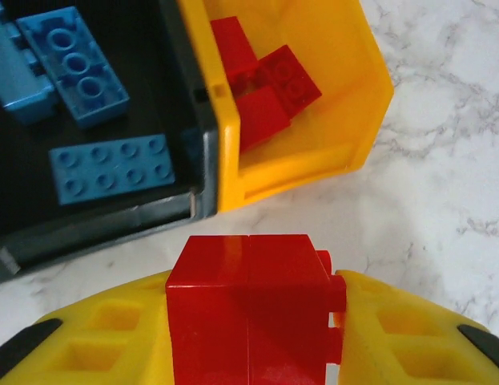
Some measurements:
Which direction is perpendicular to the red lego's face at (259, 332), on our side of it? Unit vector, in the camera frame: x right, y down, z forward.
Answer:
x=0.01, y=0.23, z=-0.97
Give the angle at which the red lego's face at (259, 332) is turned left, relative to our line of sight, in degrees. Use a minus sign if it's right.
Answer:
-3
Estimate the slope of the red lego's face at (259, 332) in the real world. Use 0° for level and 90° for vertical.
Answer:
31°
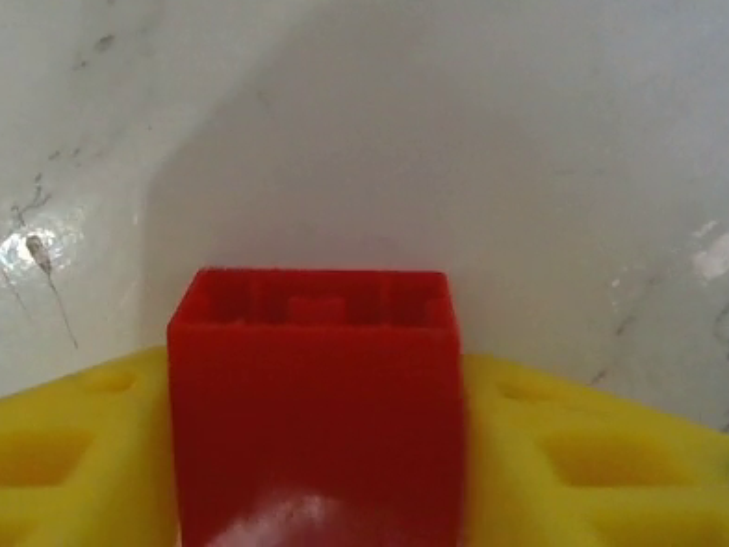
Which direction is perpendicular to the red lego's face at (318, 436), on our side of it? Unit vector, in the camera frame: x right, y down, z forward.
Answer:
x=-0.01, y=0.34, z=-0.94
